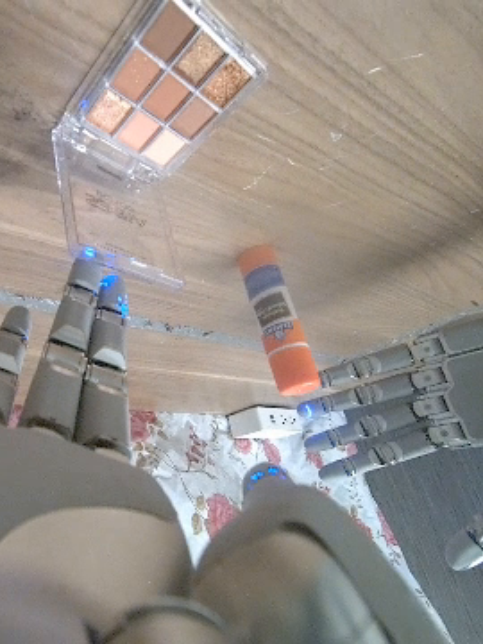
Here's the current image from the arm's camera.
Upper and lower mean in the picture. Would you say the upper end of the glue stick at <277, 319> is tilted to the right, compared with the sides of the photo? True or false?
false
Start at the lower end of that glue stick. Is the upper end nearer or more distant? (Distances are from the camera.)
more distant
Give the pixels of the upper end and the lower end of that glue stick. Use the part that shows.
<253, 246> and <301, 394>
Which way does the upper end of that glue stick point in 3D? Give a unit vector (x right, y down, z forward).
x=-0.26, y=-0.90, z=0.34
